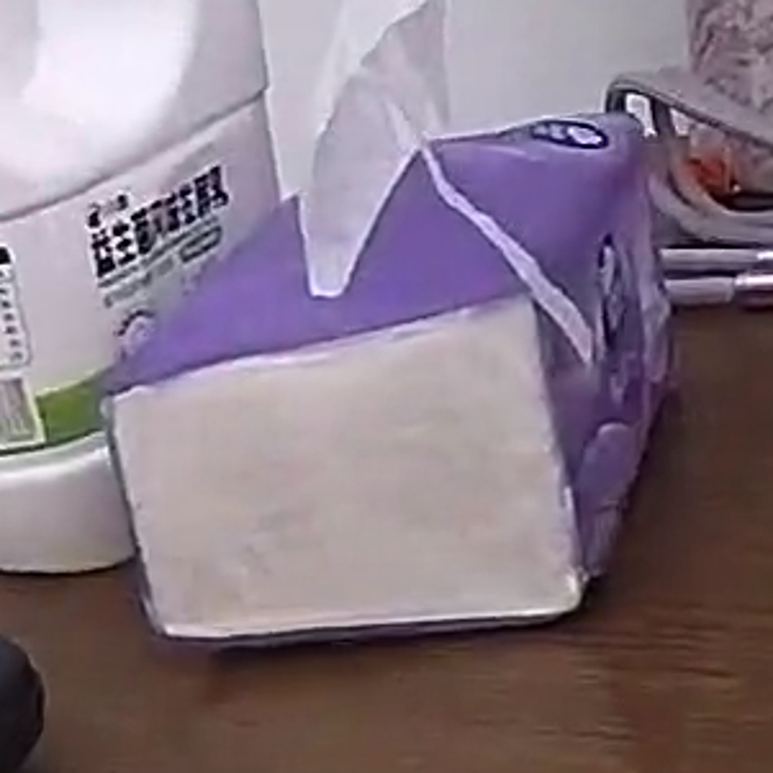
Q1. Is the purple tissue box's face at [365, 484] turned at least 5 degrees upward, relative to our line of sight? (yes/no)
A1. No

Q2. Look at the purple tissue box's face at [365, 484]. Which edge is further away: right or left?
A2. Left

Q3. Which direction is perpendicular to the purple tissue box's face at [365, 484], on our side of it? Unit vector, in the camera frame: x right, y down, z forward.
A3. [-0.27, 0.38, -0.88]

